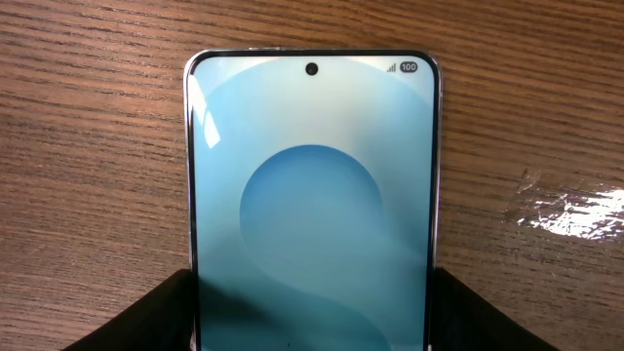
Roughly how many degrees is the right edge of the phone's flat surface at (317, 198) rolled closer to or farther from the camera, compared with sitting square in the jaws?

Farther from the camera by 1°

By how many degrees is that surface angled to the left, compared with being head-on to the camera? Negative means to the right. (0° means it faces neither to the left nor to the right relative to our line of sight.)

-2

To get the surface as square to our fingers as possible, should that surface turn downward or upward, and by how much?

Turn it downward by 21°

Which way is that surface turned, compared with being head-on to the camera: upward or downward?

Downward

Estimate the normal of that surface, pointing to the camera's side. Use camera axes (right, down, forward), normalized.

(0.02, 0.09, -1.00)

